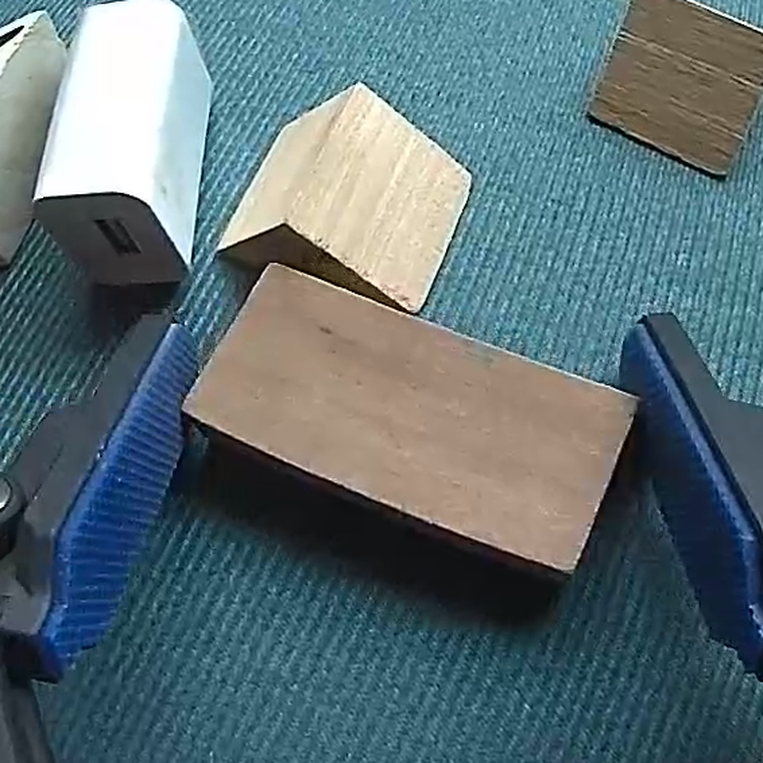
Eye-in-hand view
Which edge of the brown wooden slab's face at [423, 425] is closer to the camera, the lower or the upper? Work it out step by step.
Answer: Normal (right, down, forward): x=-0.08, y=-0.32, z=-0.94
Result: Lower.
